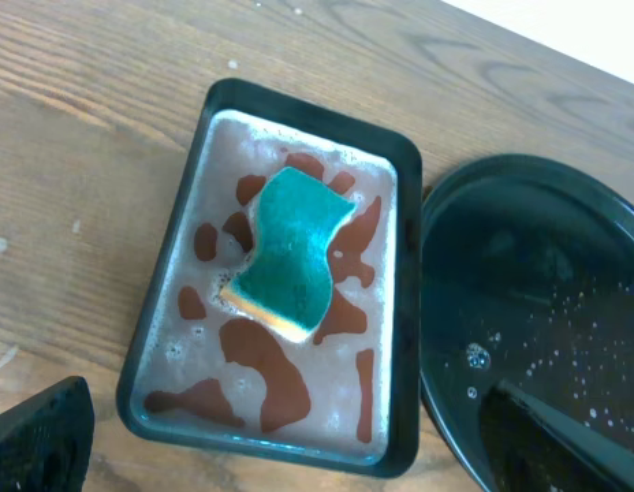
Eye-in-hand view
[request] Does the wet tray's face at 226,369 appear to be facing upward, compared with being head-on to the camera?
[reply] yes
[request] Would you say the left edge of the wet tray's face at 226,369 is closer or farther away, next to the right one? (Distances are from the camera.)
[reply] closer
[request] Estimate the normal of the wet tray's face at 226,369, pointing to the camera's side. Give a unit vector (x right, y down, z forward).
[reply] (0.36, -0.39, -0.85)
